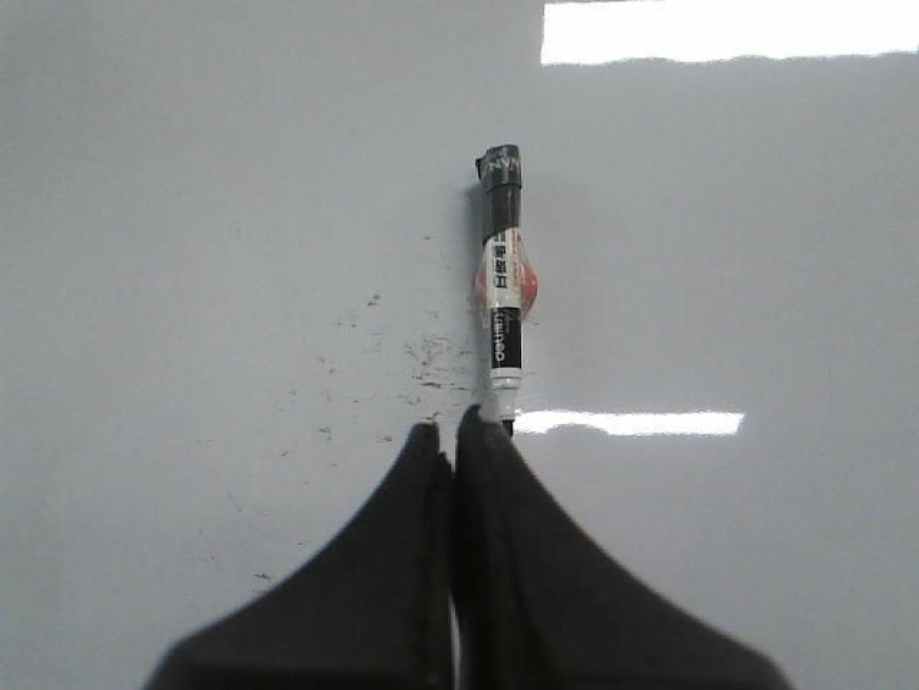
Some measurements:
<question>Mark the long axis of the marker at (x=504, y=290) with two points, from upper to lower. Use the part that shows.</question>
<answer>(x=501, y=144) and (x=506, y=434)</answer>
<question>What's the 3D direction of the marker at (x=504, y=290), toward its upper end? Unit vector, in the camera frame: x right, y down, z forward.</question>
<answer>(-0.01, -0.99, 0.16)</answer>
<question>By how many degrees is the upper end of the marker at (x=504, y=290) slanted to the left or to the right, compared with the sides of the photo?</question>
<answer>left by 1°</answer>
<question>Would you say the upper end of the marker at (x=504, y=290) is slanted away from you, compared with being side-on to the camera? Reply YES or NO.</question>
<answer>YES</answer>
